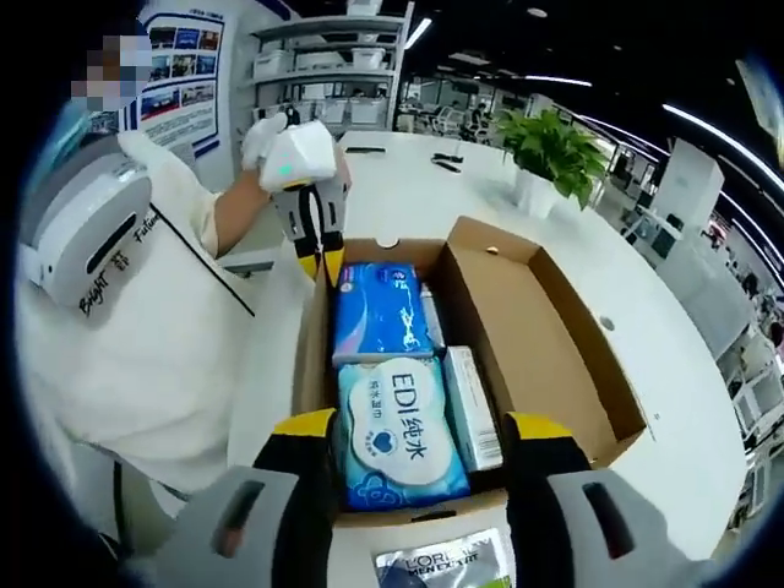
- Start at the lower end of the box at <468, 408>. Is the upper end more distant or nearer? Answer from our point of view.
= More distant
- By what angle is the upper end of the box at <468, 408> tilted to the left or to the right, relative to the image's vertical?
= 13 degrees to the left
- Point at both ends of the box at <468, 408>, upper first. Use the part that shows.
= <454, 345> and <482, 471>
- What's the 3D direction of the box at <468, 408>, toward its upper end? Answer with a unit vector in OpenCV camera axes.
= x=-0.06, y=-0.72, z=0.69
